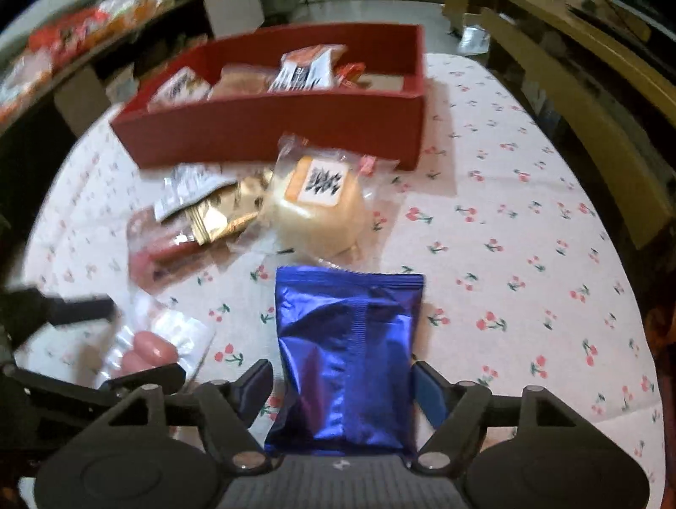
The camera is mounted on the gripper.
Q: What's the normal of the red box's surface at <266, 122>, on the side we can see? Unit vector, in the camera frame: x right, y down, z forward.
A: x=-0.20, y=0.84, z=-0.51
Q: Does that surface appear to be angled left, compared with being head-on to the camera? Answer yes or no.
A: yes
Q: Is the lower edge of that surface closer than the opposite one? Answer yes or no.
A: no
